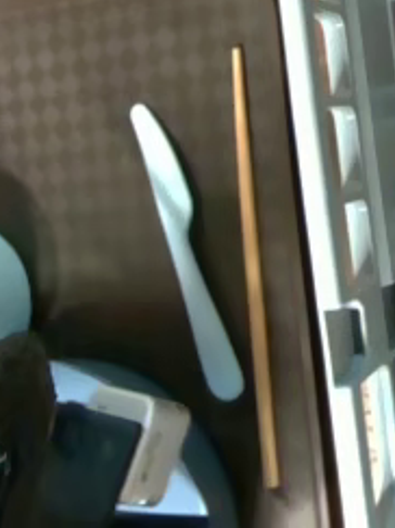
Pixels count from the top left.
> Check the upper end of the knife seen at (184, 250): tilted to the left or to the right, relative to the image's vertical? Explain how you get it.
Ends: upper (144, 103); lower (226, 401)
Result: to the left
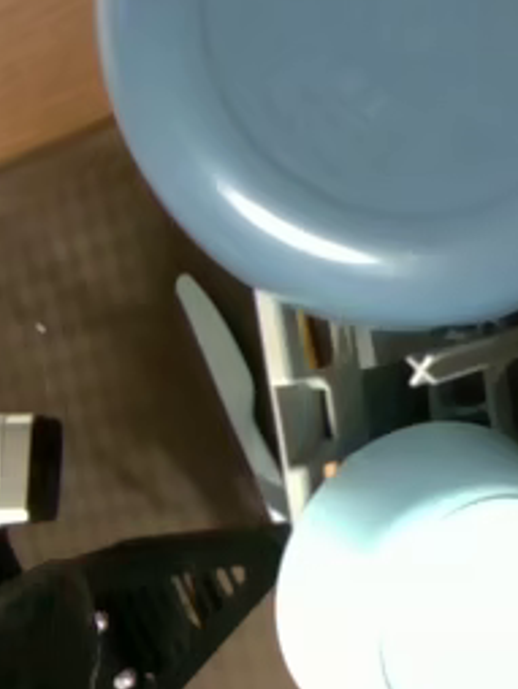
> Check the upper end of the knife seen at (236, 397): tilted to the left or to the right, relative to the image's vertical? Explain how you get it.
Ends: upper (189, 273); lower (283, 520)
Result: to the left
